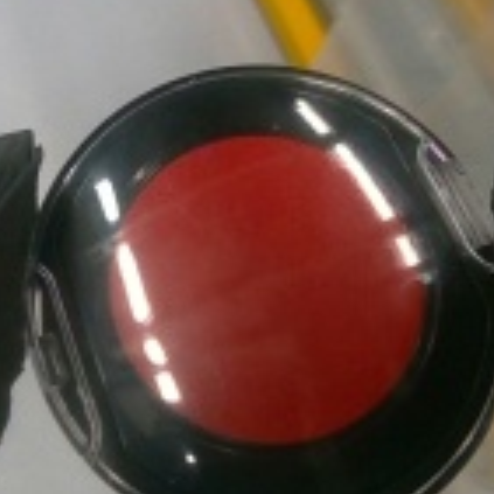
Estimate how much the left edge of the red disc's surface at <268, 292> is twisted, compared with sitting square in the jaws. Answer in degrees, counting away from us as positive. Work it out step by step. Normal (right, down, forward): x=0.07, y=-0.31, z=-0.95
Line between the fingertips: x=1.00, y=0.00, z=0.08
Result: 1
